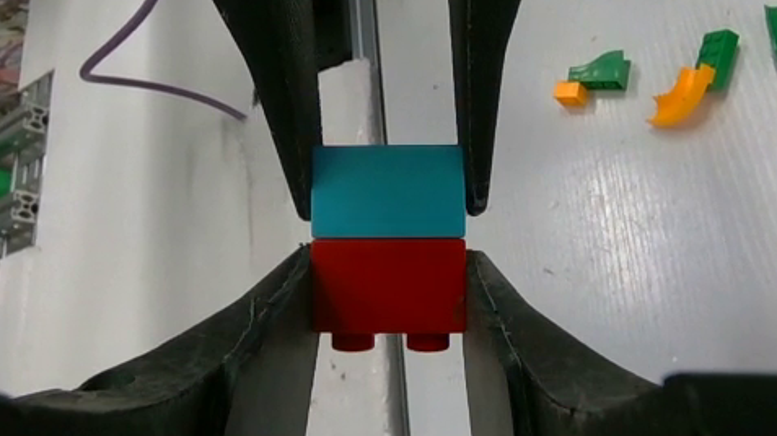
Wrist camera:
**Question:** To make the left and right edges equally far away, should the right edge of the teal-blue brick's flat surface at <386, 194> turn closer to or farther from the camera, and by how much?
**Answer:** turn it 3 degrees farther from the camera

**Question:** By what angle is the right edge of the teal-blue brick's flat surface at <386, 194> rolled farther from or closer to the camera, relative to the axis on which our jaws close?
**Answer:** 0 degrees

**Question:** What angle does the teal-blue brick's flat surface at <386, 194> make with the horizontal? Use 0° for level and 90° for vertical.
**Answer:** 36 degrees

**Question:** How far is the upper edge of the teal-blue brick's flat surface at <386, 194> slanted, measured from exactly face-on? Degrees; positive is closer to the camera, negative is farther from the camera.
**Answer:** -3

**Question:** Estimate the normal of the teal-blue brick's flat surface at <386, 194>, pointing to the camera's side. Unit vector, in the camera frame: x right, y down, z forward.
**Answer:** x=-0.05, y=-0.02, z=-1.00

